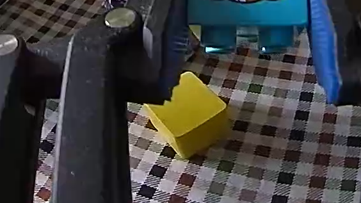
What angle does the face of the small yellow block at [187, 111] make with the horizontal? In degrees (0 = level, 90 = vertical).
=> 1°.
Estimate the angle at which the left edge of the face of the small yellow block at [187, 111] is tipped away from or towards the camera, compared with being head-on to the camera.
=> 7° away from the camera.
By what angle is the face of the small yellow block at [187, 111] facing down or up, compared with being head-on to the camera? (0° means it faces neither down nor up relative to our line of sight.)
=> 31° up.
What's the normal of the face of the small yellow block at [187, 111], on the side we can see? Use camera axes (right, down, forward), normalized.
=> x=-0.12, y=-0.53, z=-0.84
